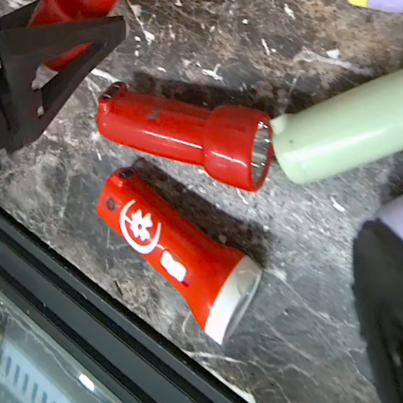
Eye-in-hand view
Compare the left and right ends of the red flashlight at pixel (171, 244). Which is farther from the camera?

the left end

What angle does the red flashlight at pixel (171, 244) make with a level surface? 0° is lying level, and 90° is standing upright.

10°

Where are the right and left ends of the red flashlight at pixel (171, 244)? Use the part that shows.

(243, 314) and (106, 181)

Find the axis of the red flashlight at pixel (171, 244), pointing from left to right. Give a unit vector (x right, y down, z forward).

[0.76, 0.55, -0.34]

